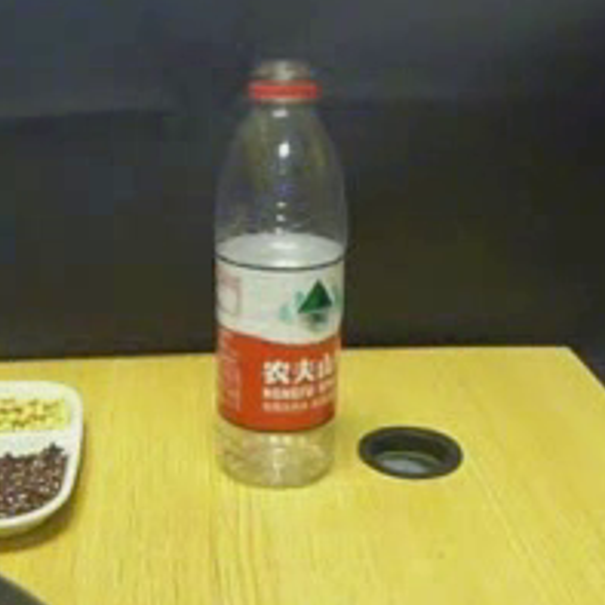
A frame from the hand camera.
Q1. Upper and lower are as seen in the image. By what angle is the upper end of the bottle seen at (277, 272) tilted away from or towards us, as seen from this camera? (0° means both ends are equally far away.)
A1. Towards us by 8 deg.

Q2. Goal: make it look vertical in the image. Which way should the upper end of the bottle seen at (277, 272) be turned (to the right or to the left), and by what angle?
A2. Turn it to the left by 1 deg.

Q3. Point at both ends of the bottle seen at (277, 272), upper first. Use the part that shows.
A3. (280, 59) and (269, 484)

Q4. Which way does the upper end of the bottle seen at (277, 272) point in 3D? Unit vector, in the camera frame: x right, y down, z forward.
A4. [0.04, -0.99, -0.16]

